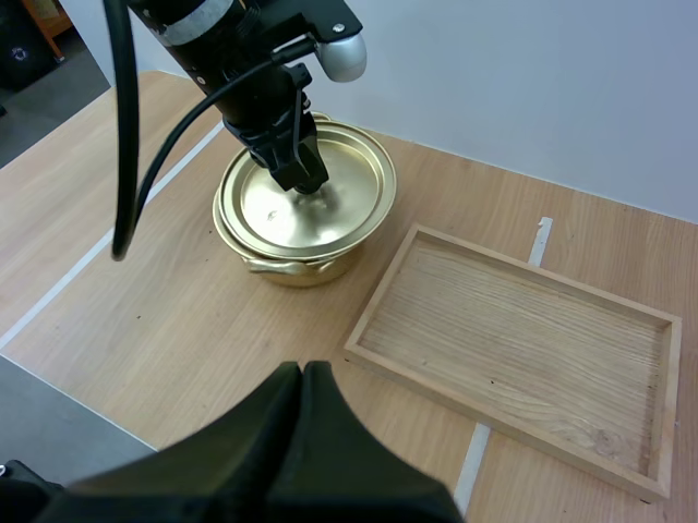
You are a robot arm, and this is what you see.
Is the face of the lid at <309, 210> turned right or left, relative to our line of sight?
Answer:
left
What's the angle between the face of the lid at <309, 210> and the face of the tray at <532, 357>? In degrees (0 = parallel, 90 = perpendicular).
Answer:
3°
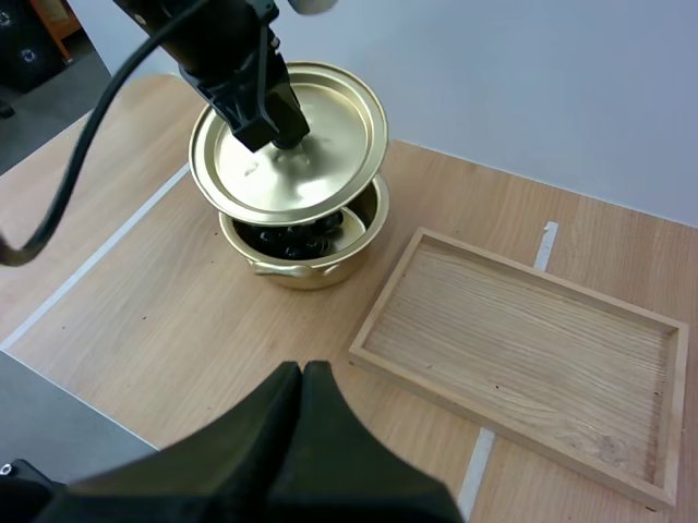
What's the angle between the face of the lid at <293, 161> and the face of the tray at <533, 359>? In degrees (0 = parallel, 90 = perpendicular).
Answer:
13°
